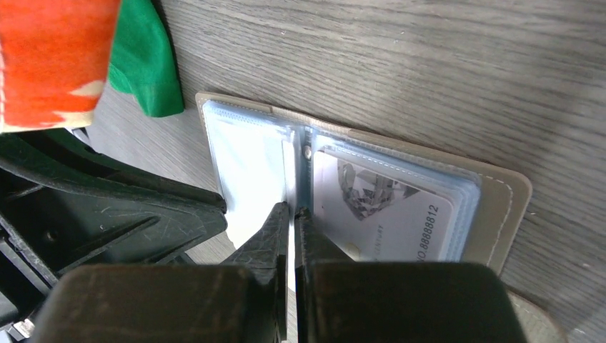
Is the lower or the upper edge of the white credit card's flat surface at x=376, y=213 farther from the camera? The lower edge
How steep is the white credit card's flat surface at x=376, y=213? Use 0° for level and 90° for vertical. 5 degrees
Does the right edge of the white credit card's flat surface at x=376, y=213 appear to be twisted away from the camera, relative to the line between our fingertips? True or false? False
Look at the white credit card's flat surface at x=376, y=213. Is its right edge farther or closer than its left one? Closer
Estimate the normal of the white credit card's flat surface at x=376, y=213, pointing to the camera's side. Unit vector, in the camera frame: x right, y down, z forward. (-0.66, 0.33, -0.67)
